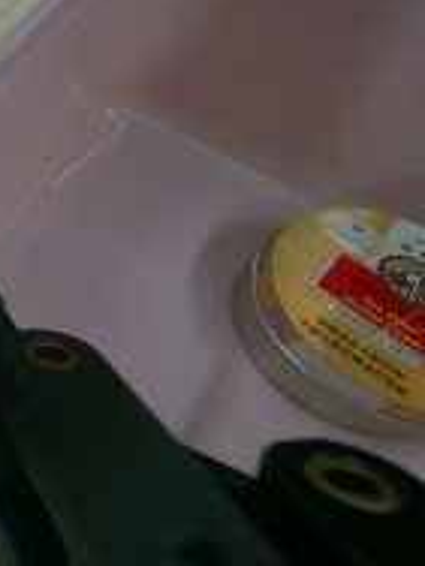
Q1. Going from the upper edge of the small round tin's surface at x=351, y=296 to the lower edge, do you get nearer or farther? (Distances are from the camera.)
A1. Nearer

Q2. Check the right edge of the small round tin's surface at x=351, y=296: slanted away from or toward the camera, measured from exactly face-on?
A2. Away from the camera

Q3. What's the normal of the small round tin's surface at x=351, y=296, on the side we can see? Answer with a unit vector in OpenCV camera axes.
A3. [0.44, -0.46, -0.77]

